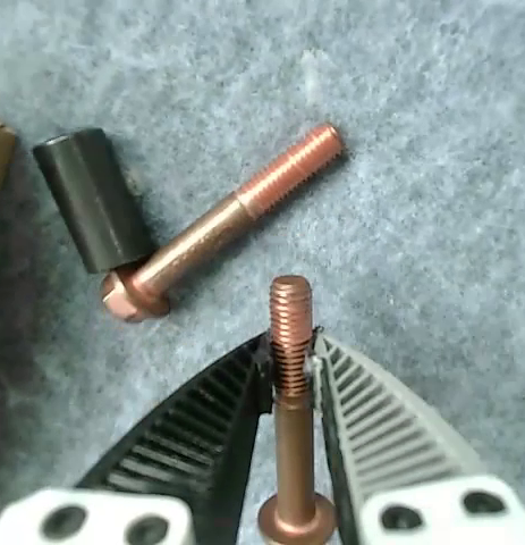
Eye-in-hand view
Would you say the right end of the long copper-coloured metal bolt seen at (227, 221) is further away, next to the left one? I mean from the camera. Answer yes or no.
No.
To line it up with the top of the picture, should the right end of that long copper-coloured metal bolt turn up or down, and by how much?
Turn it 39° down.
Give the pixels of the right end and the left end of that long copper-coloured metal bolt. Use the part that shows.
(337, 131) and (113, 314)
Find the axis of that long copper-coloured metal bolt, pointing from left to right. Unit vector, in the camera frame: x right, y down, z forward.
x=0.77, y=-0.60, z=-0.24
